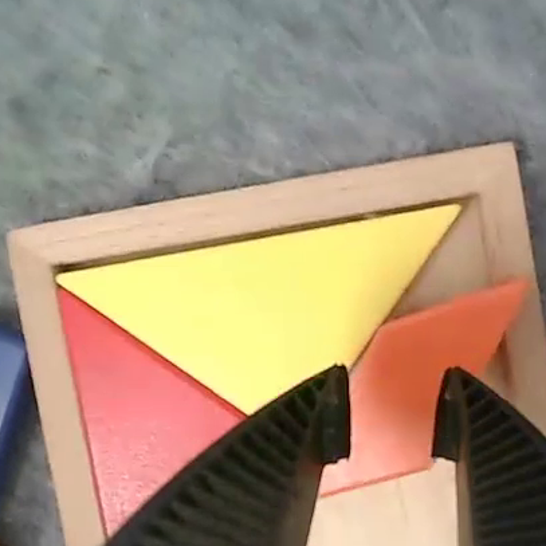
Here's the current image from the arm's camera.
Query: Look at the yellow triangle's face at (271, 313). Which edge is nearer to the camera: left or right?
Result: The right edge
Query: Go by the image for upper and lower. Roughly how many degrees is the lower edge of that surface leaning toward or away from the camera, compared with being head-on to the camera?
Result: 5 degrees away from the camera
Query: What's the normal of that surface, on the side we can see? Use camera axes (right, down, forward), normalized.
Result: [-0.19, 0.02, -0.98]
